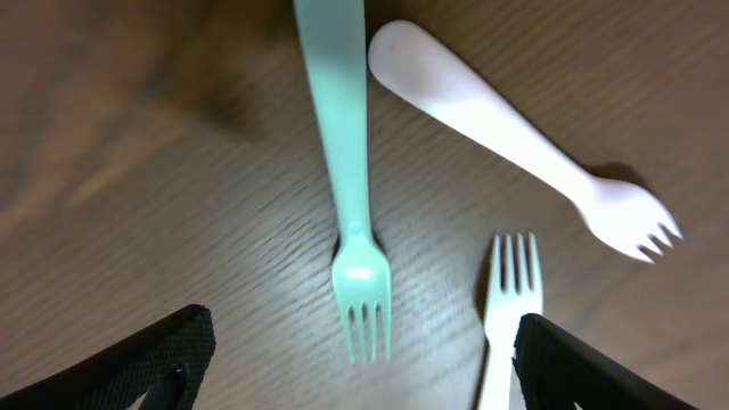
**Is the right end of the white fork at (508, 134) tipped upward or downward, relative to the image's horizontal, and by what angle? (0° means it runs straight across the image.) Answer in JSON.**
{"direction": "down", "degrees": 36}

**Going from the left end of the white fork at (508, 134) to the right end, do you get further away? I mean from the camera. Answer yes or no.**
yes

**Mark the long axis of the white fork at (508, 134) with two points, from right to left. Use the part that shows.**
(667, 249) and (374, 36)

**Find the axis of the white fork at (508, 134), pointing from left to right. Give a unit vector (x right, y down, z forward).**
x=0.83, y=0.48, z=0.27

